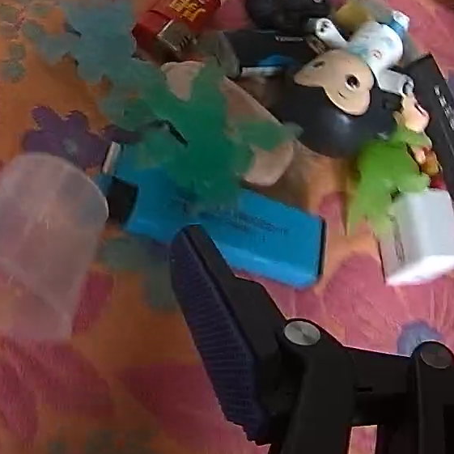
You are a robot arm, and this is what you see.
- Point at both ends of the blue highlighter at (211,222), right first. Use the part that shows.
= (327,257) and (95,184)
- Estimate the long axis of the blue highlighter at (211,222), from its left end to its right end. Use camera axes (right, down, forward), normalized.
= (0.89, 0.29, 0.36)
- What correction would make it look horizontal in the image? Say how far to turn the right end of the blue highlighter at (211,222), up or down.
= Turn it 18 deg up
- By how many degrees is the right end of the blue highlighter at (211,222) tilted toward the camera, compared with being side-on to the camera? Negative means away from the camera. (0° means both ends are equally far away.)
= -21
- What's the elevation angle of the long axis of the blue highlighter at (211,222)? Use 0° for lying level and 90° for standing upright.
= 0 deg
